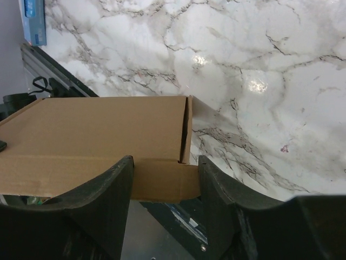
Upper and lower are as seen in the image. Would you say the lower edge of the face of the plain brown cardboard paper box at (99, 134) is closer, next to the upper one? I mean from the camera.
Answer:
Yes.
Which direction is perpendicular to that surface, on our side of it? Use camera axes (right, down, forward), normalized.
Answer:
[-0.05, -0.84, -0.54]
